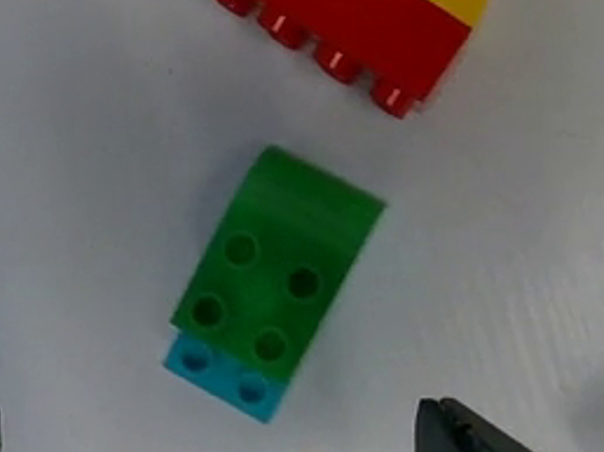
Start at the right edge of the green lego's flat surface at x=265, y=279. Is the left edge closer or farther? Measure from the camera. farther
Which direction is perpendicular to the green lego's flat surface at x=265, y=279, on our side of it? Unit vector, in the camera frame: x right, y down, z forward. [-0.10, 0.01, -0.99]
